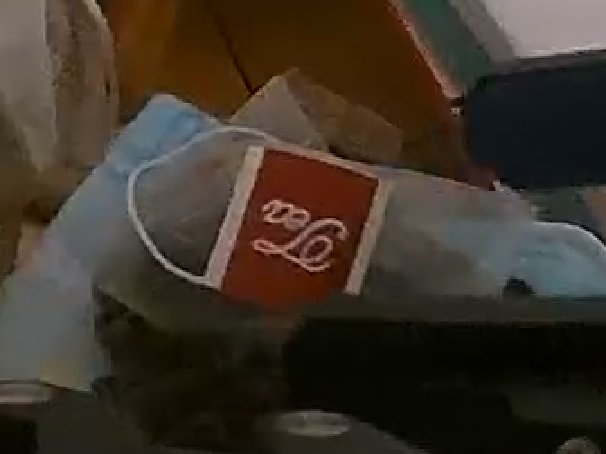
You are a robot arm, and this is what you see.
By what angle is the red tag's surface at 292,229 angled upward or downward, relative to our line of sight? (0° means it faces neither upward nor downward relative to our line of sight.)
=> upward by 17 deg
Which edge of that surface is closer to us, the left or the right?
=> the left edge
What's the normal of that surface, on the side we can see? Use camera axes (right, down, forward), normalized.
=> [0.18, -0.30, -0.94]
